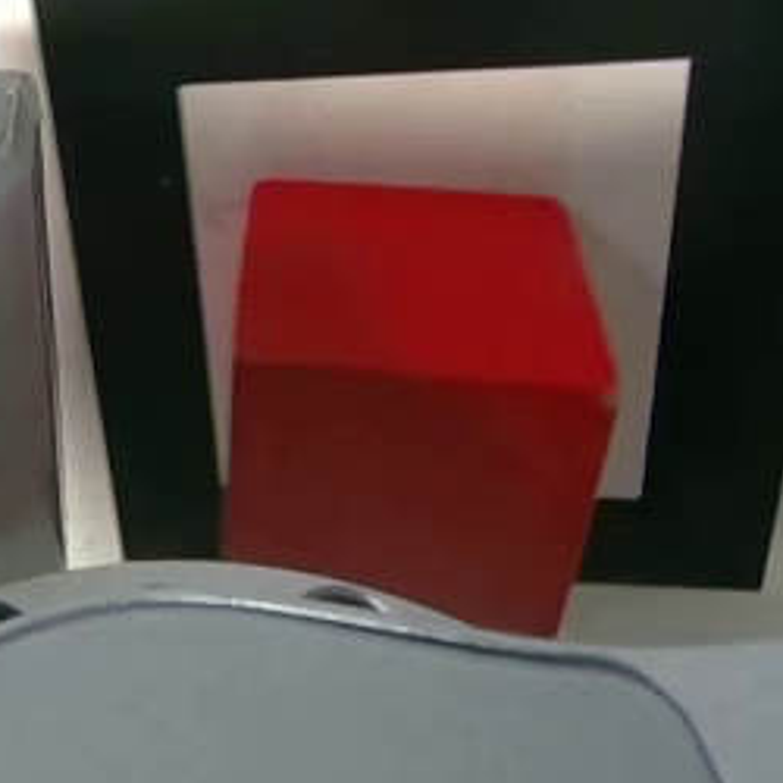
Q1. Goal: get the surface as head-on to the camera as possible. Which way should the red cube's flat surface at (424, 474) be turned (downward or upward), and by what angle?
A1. Turn it 39 degrees up

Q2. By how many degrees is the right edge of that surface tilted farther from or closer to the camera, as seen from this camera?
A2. 6 degrees farther

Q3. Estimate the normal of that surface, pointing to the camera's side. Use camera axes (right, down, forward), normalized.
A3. [0.06, 0.57, -0.82]

